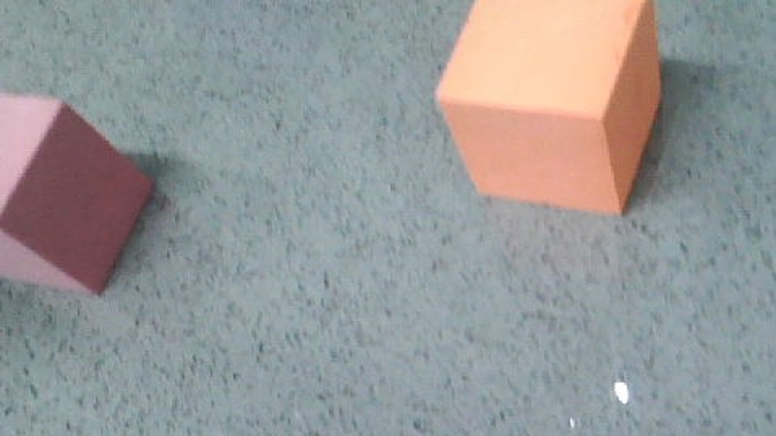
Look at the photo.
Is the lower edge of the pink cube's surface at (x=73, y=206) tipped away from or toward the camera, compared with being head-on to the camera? Away from the camera.
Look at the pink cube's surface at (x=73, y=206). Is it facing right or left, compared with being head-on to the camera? Right.
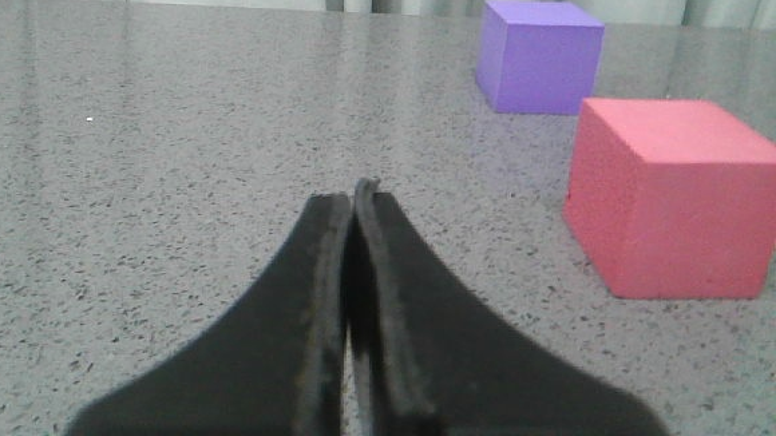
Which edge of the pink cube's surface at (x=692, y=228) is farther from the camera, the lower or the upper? The lower edge.
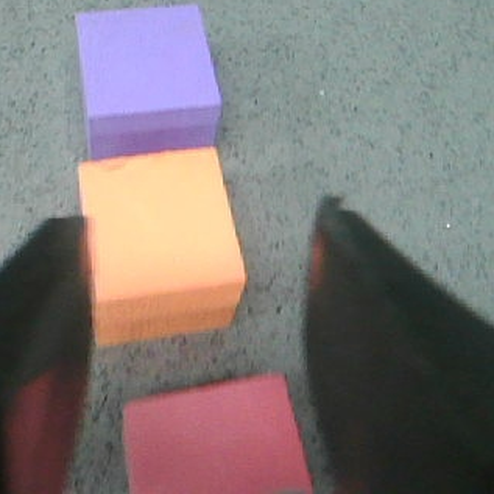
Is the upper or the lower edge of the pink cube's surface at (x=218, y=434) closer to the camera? The lower edge.
